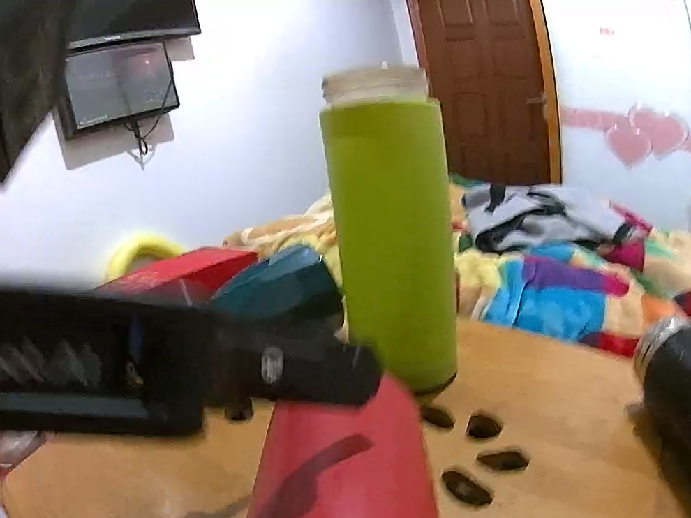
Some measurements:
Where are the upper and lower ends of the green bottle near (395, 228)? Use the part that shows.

(369, 68) and (412, 393)

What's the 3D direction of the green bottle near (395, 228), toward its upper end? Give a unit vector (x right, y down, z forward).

(-0.15, -0.96, -0.23)

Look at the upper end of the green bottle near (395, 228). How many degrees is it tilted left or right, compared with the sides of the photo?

left by 8 deg

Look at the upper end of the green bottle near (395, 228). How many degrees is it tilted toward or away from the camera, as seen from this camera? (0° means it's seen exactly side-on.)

toward the camera by 11 deg

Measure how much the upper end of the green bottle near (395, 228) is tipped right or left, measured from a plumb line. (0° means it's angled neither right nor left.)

left by 2 deg

